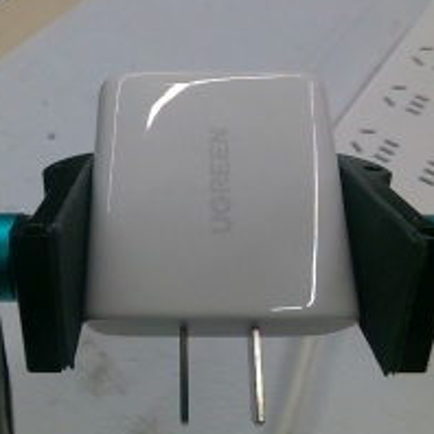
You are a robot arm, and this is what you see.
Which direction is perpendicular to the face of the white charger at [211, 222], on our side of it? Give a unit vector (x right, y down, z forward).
[0.04, -0.29, -0.96]
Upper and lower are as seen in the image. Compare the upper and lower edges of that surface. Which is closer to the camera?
Lower.
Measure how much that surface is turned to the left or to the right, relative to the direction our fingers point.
Left by 4 degrees.
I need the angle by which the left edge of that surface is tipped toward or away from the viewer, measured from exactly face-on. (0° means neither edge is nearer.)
Toward by 2 degrees.
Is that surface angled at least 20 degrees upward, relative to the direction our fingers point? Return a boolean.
True
